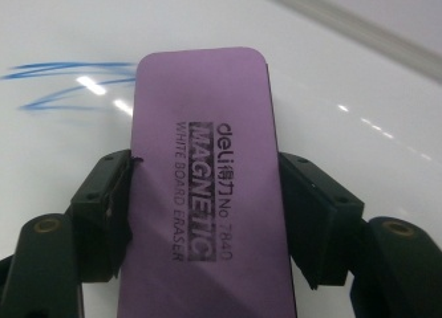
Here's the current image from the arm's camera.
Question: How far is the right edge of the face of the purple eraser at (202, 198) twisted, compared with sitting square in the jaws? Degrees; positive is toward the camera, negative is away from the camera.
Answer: 7

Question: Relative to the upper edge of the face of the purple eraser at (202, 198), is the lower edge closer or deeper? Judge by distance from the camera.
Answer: closer

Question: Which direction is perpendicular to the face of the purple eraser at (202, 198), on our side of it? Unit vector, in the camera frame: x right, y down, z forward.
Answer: [0.04, -0.30, -0.95]

